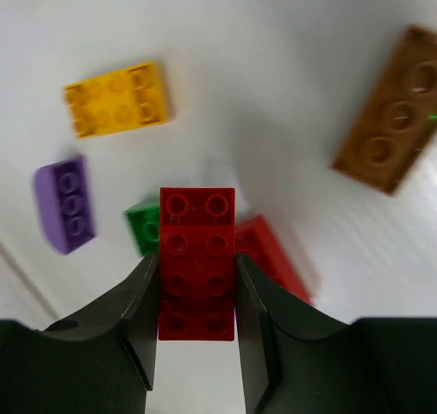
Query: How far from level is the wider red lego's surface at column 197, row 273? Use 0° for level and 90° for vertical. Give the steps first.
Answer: Normal (right, down, forward): [0.05, -0.03, -1.00]
Up: [-0.36, 0.34, -0.87]
Result: 33°
